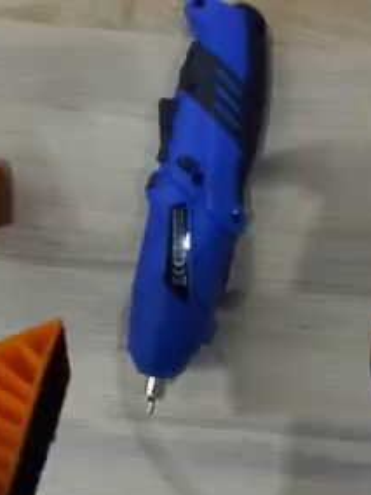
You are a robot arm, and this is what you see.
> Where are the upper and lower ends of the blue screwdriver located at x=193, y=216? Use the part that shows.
x=243, y=4 and x=147, y=411
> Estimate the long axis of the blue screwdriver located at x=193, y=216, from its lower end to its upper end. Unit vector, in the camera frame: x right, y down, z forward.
[0.23, -0.97, -0.01]
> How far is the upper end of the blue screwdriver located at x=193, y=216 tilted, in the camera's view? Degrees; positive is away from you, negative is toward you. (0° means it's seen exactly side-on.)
3
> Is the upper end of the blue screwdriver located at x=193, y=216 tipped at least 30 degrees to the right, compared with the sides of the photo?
no
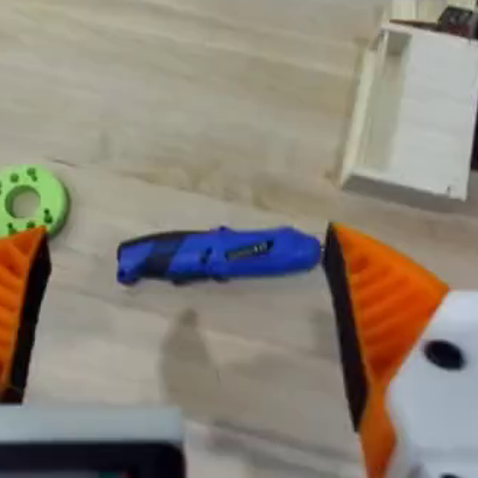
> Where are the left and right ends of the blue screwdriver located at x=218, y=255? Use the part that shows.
x=117, y=259 and x=322, y=252
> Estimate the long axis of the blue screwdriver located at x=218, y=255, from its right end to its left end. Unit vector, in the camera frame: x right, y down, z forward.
[-1.00, 0.04, -0.06]
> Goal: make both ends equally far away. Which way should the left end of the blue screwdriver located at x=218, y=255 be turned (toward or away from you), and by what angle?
turn it 1 degree away from me
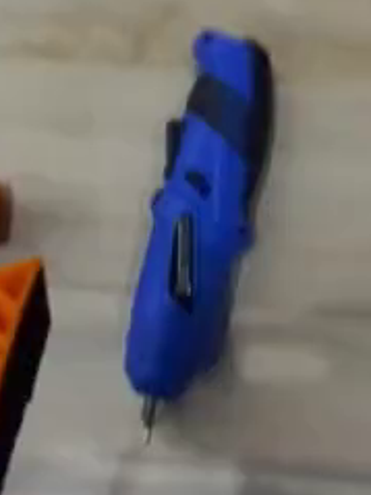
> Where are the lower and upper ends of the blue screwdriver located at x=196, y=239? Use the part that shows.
x=149, y=442 and x=242, y=37
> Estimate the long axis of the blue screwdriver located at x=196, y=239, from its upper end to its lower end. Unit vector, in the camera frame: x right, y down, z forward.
[-0.22, 0.96, -0.18]
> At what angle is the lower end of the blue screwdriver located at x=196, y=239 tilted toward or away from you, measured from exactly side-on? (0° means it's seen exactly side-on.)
12 degrees toward me
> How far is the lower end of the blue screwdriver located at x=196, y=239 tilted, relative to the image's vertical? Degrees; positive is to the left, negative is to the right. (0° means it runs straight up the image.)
13
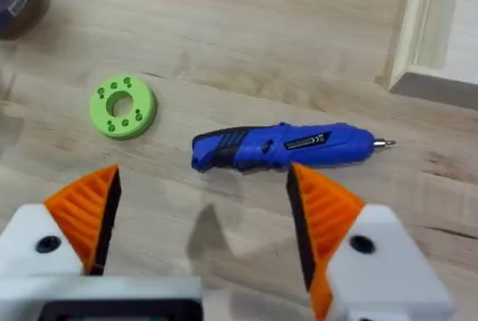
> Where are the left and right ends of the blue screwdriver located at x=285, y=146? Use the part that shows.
x=191, y=150 and x=395, y=142
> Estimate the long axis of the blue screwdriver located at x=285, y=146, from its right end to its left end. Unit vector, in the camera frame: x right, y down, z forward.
[-1.00, 0.03, 0.08]
